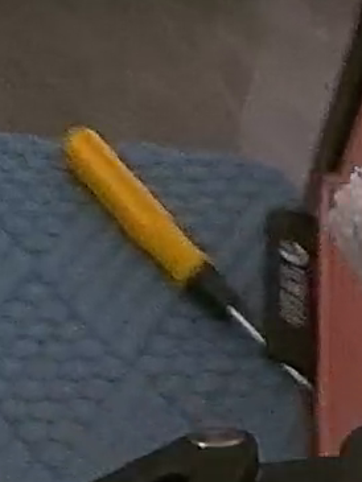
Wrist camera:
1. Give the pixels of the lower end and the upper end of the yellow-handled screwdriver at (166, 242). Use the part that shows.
(270, 348) and (68, 132)
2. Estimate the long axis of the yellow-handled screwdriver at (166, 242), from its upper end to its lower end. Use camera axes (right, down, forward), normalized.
x=0.67, y=0.68, z=-0.30
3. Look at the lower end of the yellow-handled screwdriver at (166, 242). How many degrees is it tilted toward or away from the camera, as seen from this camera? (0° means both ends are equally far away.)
toward by 18 degrees
